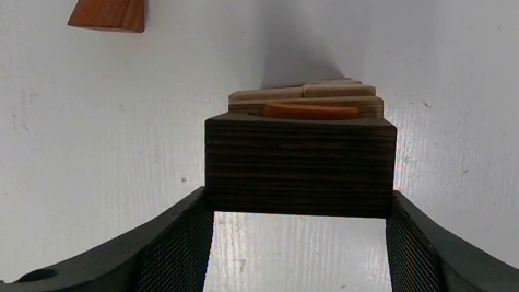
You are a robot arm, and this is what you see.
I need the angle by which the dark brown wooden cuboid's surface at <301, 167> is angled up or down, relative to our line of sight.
14 degrees down
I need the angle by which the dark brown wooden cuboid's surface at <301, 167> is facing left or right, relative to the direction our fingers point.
2 degrees right
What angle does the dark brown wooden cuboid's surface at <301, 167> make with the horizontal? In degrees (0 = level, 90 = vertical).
3 degrees
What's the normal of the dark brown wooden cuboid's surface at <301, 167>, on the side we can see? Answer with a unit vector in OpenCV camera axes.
(-0.12, 0.20, -0.97)
